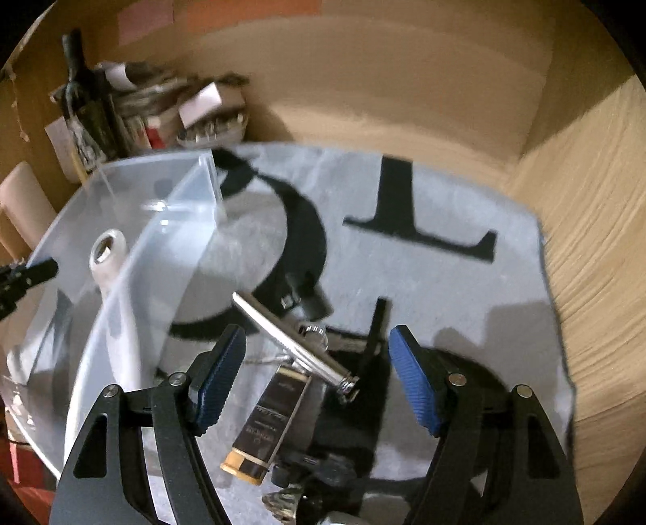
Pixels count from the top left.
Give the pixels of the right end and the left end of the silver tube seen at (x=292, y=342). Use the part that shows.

(x=353, y=388) and (x=233, y=292)

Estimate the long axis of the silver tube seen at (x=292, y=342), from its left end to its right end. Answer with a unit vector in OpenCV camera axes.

x=0.78, y=0.48, z=-0.40

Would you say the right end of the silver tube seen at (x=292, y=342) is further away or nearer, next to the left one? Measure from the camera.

nearer

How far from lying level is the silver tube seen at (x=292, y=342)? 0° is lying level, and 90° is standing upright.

3°

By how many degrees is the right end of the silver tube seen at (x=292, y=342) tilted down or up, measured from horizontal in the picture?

39° down

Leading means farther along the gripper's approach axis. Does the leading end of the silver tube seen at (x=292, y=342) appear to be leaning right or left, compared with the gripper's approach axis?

left

